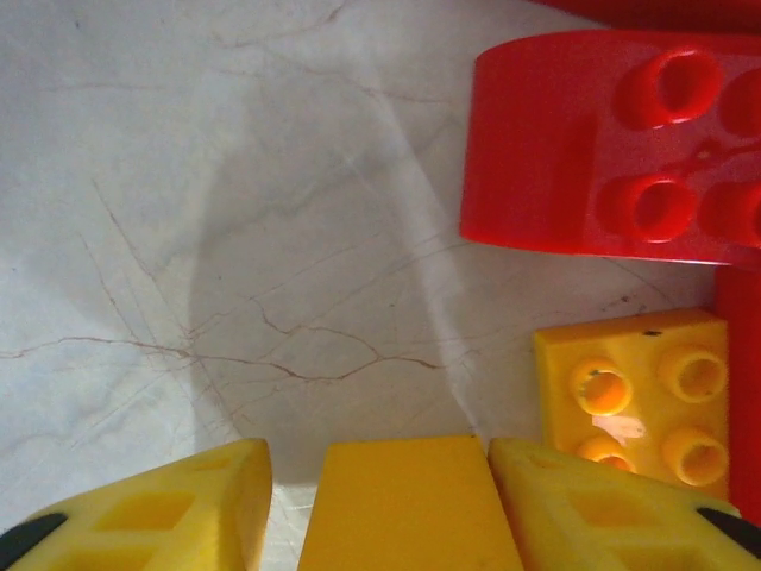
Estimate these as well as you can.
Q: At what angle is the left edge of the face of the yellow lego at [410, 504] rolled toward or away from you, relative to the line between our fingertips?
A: away by 2°
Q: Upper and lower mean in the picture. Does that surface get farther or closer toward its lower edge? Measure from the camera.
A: closer
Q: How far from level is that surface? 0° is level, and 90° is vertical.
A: 87°
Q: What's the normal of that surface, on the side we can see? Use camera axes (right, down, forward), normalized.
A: (-0.05, -0.99, -0.15)
